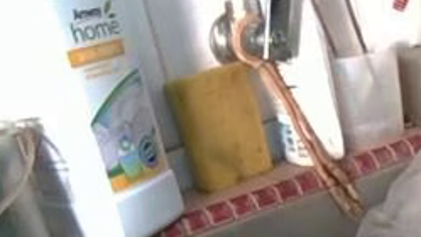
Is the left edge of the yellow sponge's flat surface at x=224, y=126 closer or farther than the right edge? Closer.
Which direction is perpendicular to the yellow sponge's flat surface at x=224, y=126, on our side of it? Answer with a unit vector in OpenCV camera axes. [0.38, -0.01, -0.93]
